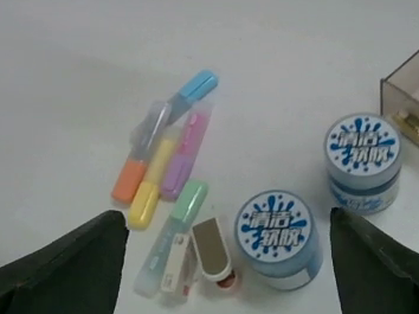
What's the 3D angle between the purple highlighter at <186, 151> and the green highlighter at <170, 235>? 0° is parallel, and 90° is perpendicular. 13°
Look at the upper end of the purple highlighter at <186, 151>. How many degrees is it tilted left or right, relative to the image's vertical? right by 22°
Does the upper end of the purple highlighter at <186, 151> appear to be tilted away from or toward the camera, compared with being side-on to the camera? away from the camera
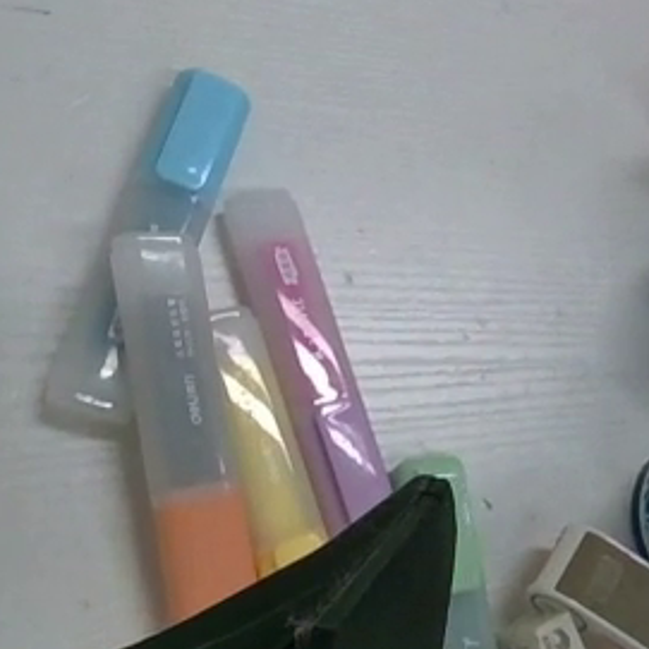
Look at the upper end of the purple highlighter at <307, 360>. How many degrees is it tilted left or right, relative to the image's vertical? left by 19°
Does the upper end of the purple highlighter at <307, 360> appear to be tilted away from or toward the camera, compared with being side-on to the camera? away from the camera
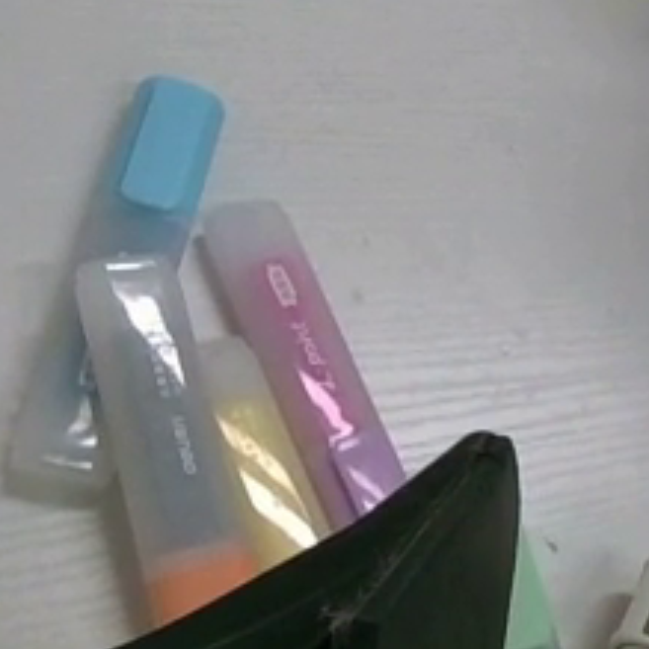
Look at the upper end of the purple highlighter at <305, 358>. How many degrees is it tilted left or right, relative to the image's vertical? left by 25°
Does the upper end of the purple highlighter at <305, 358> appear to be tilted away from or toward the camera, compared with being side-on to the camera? away from the camera
